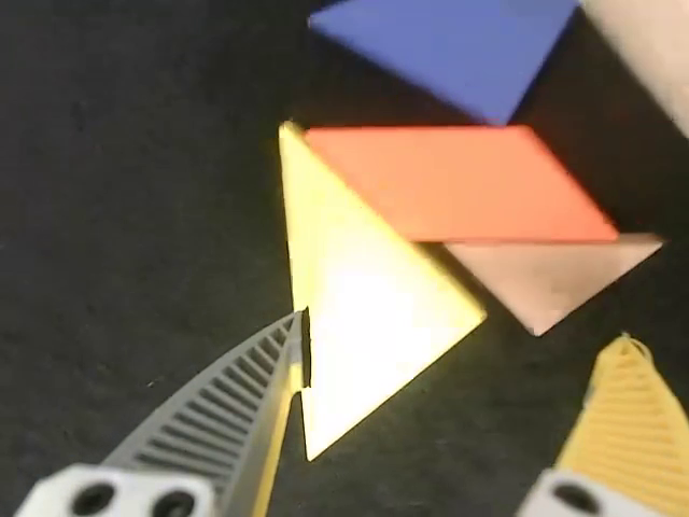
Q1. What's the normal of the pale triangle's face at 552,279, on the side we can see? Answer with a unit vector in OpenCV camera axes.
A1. (-0.15, 0.44, -0.89)

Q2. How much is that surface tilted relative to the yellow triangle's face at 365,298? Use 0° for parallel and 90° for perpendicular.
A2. 13 degrees

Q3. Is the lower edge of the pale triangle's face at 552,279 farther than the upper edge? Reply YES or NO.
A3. YES

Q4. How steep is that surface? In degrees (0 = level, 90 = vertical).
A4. 6 degrees

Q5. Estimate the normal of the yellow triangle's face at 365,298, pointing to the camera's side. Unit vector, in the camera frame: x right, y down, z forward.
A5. (0.01, 0.28, -0.96)

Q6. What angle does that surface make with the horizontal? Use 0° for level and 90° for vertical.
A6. 8 degrees

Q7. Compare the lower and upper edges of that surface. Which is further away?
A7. Lower

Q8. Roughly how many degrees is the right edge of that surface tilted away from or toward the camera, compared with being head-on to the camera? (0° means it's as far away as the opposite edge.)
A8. 3 degrees away

